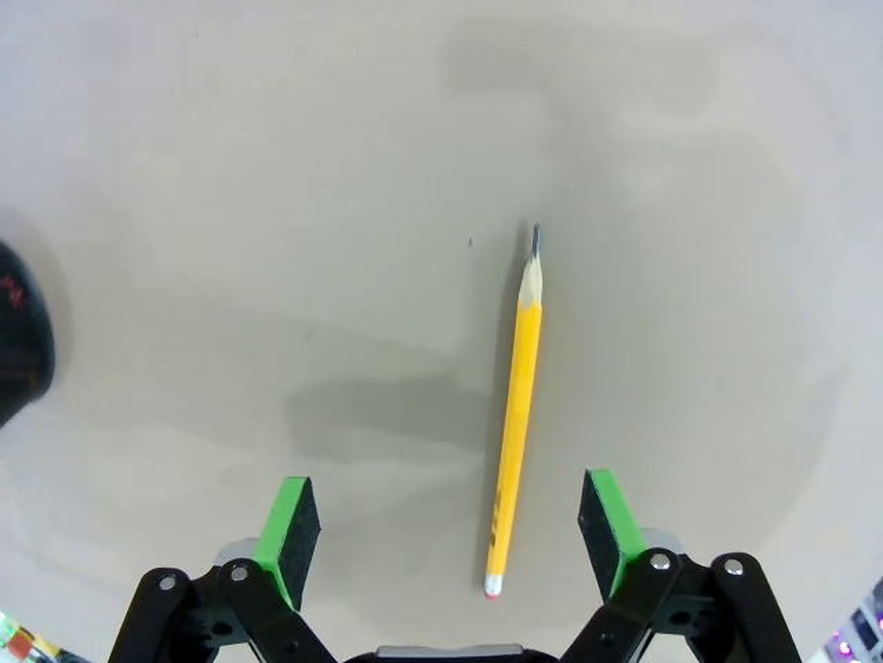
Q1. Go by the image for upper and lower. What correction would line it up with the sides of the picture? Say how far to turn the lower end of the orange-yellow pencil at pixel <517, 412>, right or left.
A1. turn it right by 7°

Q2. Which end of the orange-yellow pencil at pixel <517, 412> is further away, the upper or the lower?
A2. the lower end

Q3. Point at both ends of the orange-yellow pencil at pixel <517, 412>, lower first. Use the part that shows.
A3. <490, 598> and <537, 225>

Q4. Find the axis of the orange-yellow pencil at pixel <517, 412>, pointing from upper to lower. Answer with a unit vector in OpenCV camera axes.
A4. [-0.04, 0.93, 0.37]

